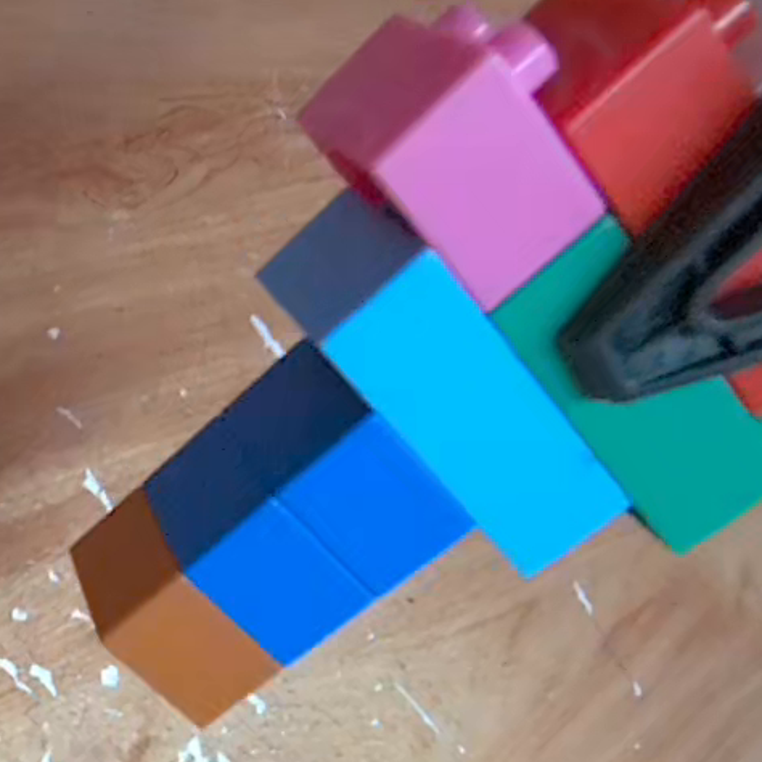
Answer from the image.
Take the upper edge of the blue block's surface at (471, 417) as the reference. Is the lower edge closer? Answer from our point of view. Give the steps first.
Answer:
Normal (right, down, forward): x=0.28, y=0.40, z=-0.87
Result: No.
